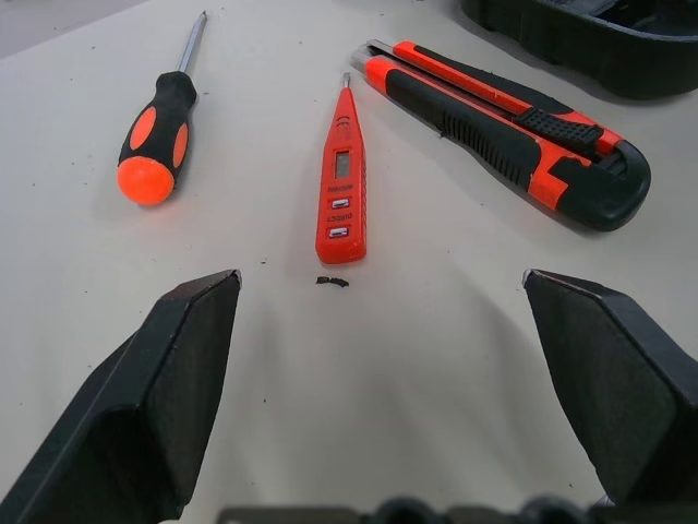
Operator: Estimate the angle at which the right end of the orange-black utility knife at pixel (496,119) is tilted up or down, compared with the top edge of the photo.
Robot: down by 29 degrees
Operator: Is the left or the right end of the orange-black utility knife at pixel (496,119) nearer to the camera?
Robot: the right end
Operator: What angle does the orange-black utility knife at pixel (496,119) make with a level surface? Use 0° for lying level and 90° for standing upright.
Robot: 2 degrees
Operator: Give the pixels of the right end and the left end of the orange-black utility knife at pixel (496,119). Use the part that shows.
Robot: (644,202) and (358,44)
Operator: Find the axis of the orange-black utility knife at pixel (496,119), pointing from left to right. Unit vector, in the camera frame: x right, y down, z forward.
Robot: [0.57, 0.60, -0.56]
